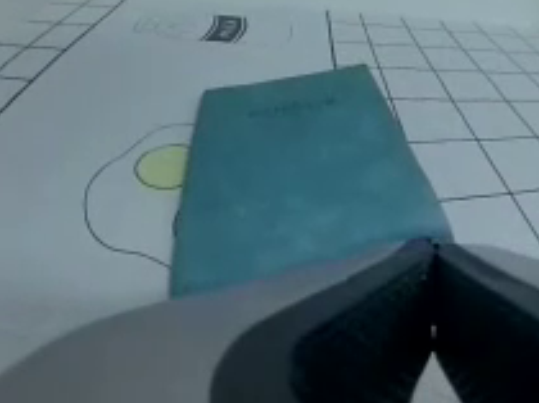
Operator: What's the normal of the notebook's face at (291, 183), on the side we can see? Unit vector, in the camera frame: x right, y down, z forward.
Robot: x=-0.23, y=-0.65, z=-0.73
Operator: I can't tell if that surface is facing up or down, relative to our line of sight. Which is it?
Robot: up
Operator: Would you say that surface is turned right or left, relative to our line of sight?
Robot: left
